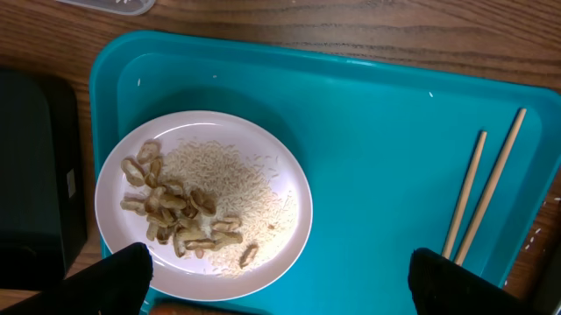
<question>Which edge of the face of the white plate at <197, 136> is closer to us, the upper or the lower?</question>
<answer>The upper edge</answer>
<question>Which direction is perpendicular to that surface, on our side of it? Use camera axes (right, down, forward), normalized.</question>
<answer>(0.09, 0.28, -0.96)</answer>
